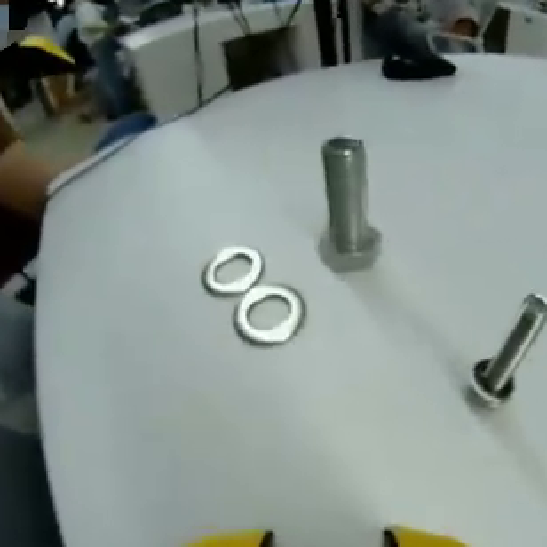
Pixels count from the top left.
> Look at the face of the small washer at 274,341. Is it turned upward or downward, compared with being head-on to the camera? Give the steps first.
Normal (right, down, forward): (-0.21, -0.69, -0.69)
Result: upward
